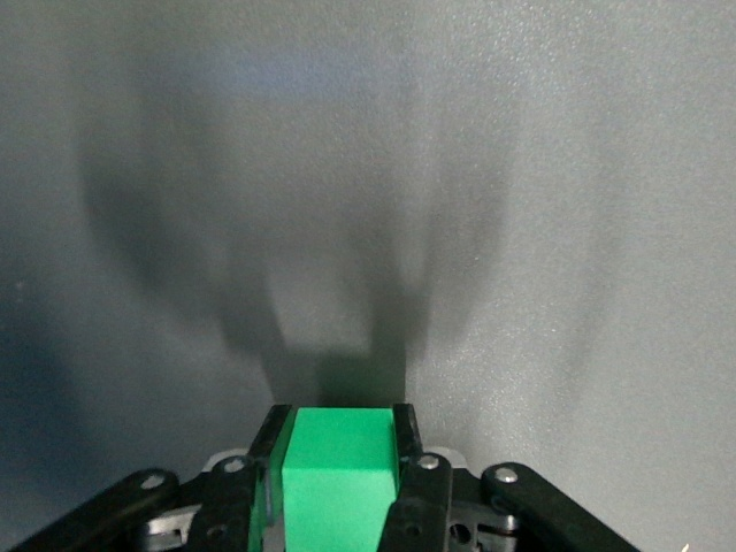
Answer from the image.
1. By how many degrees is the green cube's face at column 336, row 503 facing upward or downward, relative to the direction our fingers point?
6 deg downward.
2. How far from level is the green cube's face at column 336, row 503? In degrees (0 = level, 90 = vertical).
8 deg.
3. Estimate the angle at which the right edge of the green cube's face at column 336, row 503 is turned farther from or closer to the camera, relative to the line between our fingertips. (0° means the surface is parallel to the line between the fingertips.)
1 deg closer to the camera.
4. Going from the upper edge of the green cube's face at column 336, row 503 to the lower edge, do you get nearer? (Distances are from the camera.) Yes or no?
No.
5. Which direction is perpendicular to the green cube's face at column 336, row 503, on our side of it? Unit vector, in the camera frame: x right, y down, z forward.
(-0.02, 0.18, -0.98)
